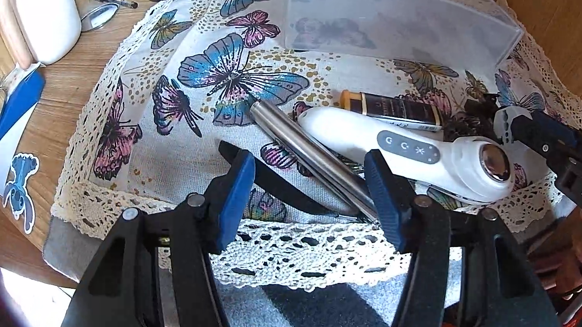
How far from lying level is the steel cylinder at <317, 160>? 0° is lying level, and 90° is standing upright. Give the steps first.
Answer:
Ends: right <382, 214>; left <254, 102>
Axis, left to right (right, down, forward): [0.71, 0.67, -0.23]
Up: [0.09, -0.42, -0.91]
Result: 1°.
